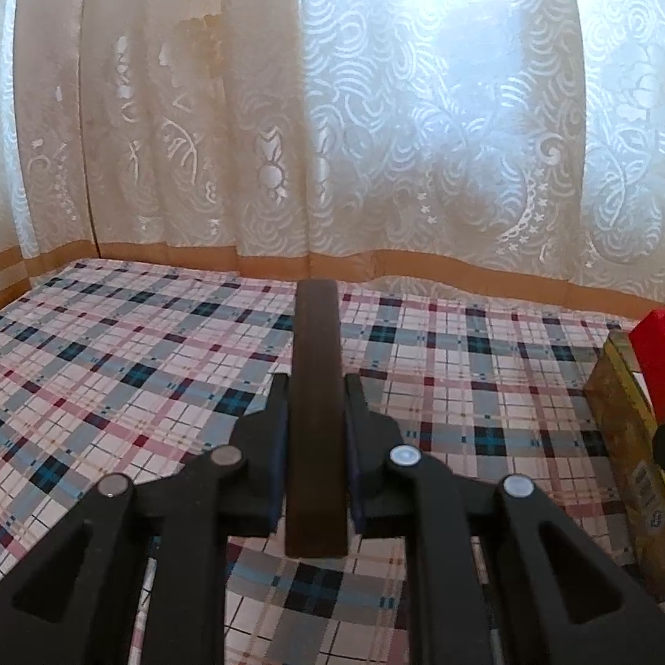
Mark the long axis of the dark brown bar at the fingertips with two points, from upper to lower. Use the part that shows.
(315,279) and (317,557)
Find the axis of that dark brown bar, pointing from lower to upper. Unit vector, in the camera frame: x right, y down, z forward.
x=-0.04, y=-0.80, z=0.60
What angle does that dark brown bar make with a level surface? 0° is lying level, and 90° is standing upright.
19 degrees.
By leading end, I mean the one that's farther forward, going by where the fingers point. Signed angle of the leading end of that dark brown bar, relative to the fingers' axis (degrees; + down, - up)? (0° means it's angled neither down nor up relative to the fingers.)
-31
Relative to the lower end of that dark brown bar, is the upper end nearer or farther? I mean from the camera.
Farther.
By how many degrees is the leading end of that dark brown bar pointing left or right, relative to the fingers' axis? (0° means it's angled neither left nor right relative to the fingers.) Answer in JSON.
{"direction": "none", "degrees": 0}
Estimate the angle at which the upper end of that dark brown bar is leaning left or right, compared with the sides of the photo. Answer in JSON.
{"direction": "left", "degrees": 1}
